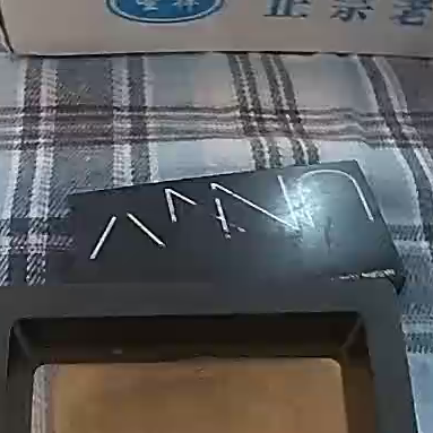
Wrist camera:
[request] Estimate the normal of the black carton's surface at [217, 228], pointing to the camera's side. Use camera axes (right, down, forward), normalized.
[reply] [0.07, -0.61, -0.79]
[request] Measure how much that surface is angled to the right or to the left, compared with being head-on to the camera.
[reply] 5 degrees right
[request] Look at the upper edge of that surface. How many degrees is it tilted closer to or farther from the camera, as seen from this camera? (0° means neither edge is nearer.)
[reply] 37 degrees farther
